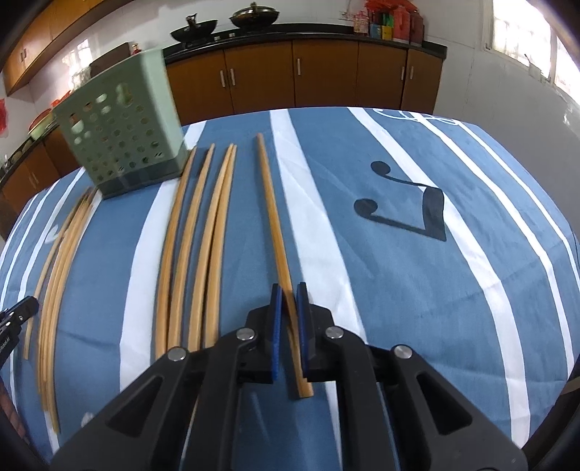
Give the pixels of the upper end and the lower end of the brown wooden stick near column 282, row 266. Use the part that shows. column 260, row 133 and column 306, row 397
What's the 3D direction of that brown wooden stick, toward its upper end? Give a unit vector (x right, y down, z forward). x=-0.17, y=-0.77, z=0.61
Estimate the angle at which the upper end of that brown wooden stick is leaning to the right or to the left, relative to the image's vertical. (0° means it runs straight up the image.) Left by 10 deg
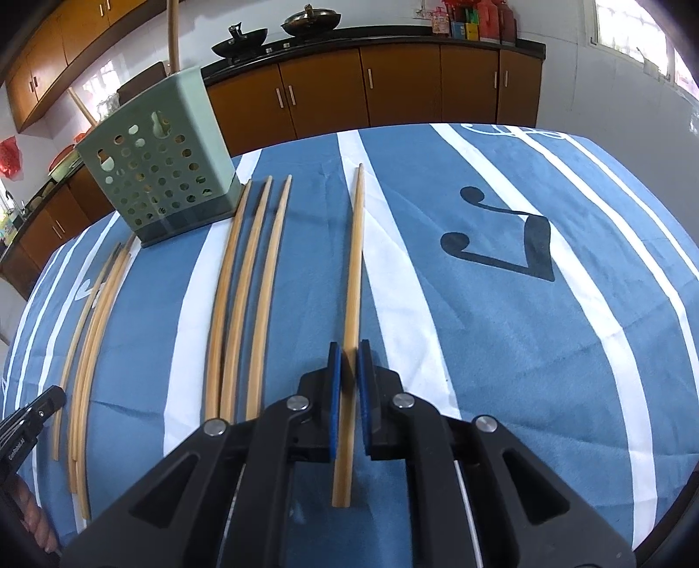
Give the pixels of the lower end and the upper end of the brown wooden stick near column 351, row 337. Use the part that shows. column 340, row 507 and column 360, row 163
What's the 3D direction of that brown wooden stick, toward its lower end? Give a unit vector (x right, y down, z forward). x=-0.05, y=0.78, z=-0.62
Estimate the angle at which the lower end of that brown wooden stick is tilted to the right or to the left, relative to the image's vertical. Left by 3 deg
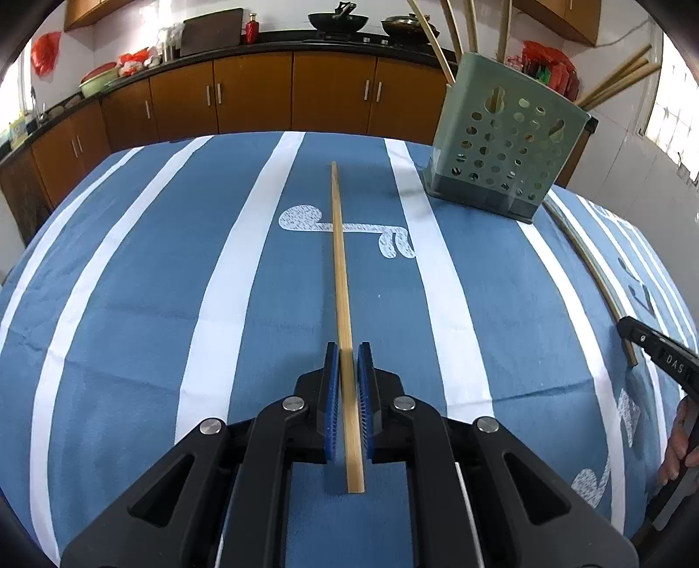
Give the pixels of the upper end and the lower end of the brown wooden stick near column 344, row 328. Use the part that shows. column 333, row 161 and column 357, row 493
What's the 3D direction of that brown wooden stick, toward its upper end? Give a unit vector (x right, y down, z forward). x=-0.07, y=-0.76, z=0.65
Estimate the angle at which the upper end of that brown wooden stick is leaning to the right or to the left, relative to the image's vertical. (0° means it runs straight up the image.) Left by 4 deg
